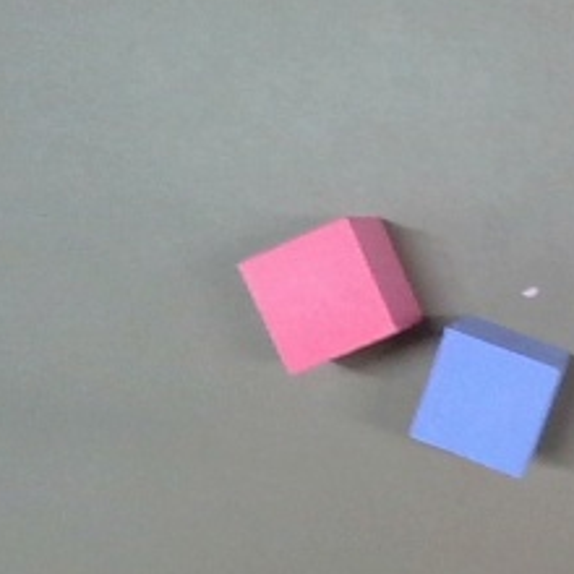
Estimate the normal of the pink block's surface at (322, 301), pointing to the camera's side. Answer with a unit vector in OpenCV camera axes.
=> (-0.39, 0.05, -0.92)
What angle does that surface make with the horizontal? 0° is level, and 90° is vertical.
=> 3 degrees
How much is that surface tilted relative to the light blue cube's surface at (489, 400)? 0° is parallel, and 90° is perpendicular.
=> 2 degrees
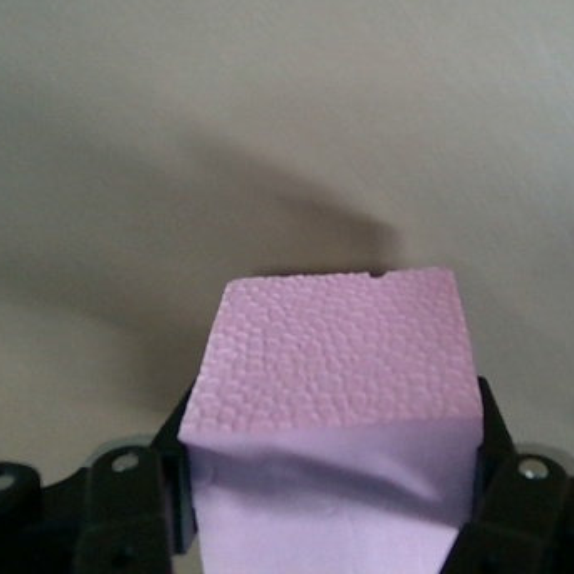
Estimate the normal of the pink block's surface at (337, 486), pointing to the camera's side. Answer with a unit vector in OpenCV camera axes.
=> (-0.08, 0.44, -0.89)
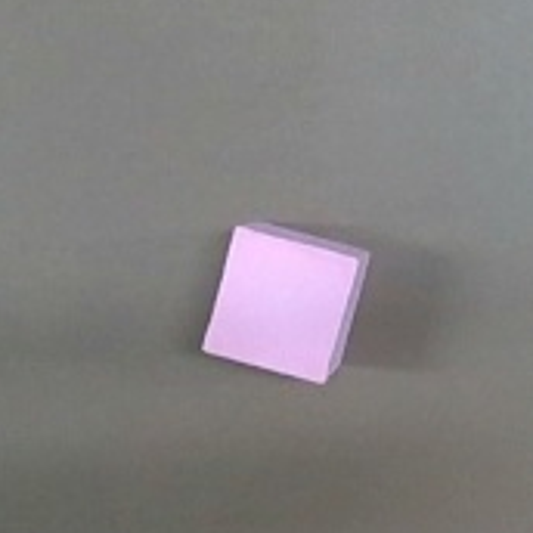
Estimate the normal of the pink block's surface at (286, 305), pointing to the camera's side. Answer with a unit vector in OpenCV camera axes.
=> (-0.25, 0.10, -0.96)
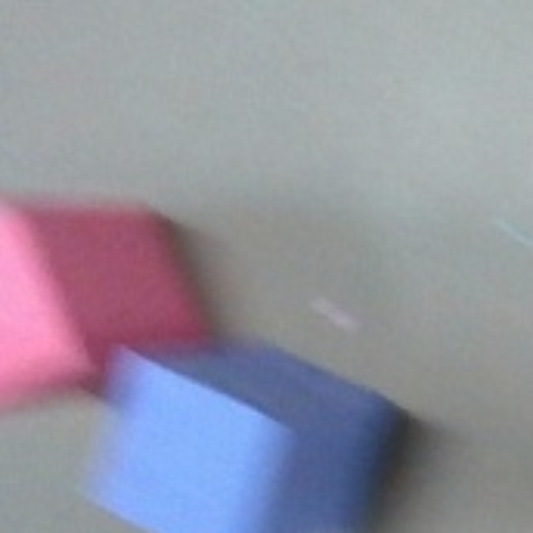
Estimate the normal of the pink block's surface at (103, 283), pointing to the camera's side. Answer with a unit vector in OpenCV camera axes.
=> (0.70, -0.37, -0.61)
